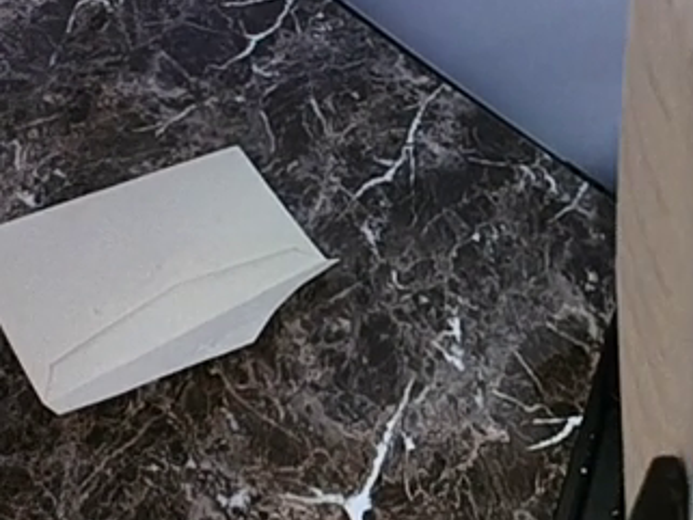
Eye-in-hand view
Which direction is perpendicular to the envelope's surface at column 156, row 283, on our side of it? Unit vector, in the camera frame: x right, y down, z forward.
[0.32, -0.58, -0.75]
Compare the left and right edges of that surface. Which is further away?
Right
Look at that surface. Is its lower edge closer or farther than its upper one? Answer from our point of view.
Closer
